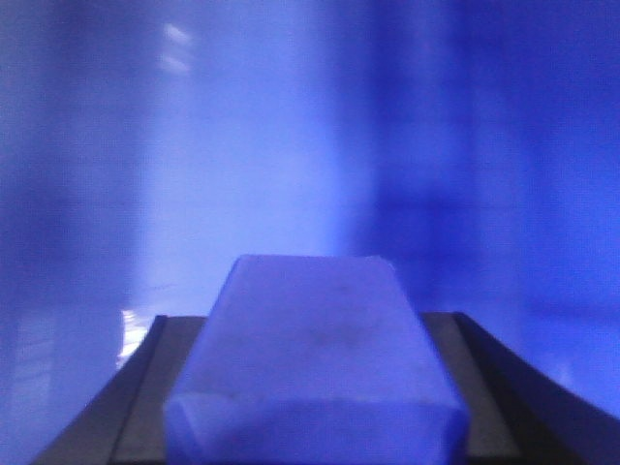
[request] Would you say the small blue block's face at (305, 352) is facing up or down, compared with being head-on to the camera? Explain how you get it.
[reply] Normal (right, down, forward): x=0.00, y=-0.92, z=-0.39
Result: up
